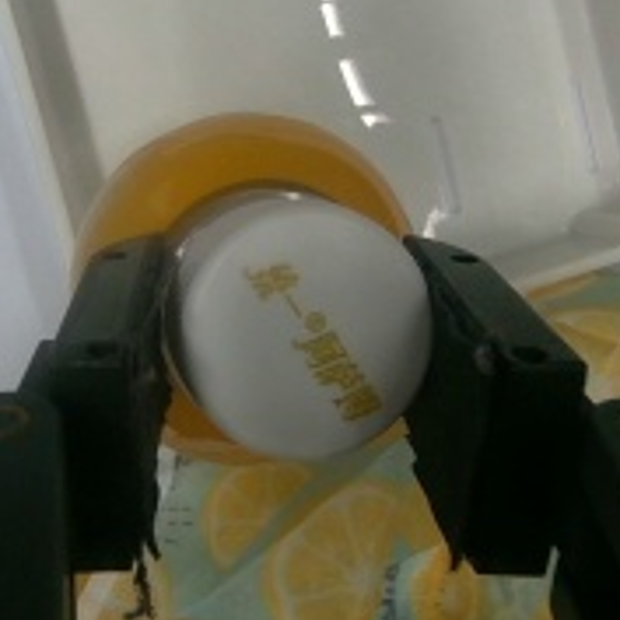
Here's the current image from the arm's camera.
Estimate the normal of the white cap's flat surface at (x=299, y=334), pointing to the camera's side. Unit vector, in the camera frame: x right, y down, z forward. [0.20, 0.04, -0.98]
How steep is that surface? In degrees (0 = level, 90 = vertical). 6°
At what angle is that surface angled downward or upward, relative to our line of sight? Downward by 4°
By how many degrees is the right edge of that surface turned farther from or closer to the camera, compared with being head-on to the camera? Farther from the camera by 11°
